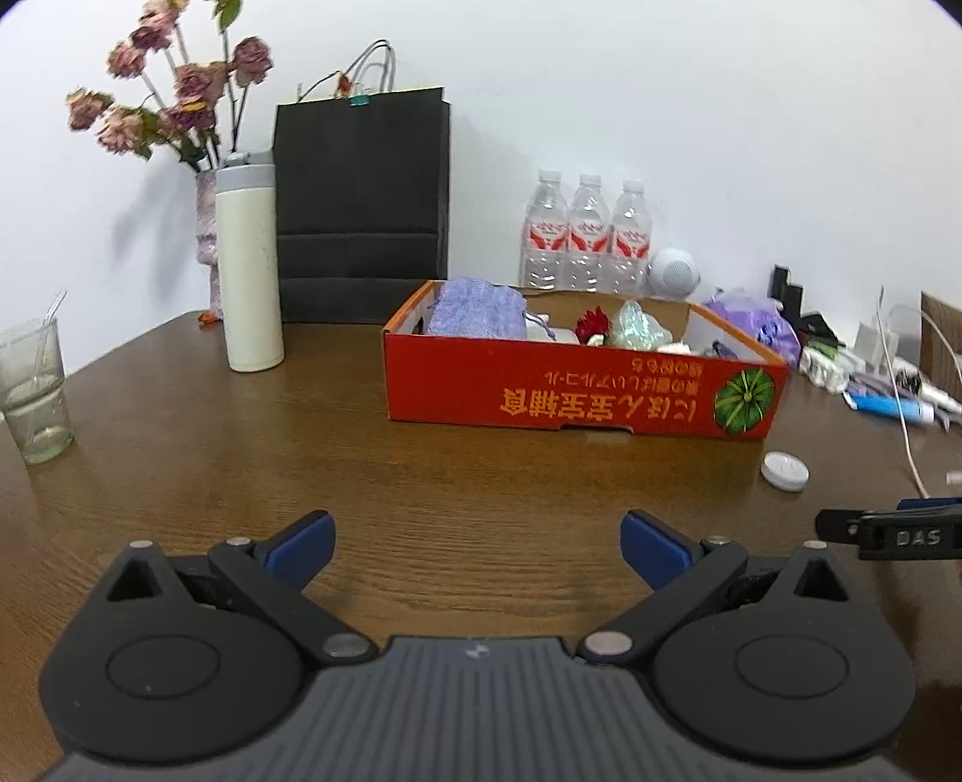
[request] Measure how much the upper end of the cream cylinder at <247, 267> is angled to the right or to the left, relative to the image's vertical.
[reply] 4° to the left
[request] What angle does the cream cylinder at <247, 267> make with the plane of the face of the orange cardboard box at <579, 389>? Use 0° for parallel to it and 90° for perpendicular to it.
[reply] 2°
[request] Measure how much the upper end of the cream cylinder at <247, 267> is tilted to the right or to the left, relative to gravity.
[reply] 1° to the left
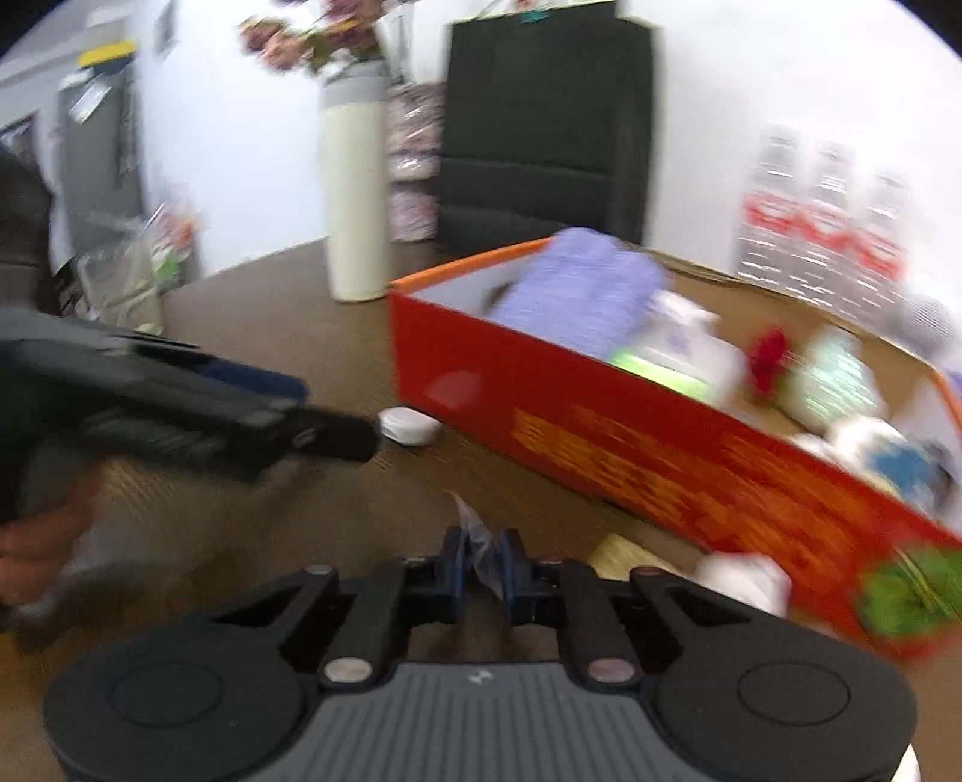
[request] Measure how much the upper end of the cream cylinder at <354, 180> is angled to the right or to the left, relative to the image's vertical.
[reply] 2° to the left
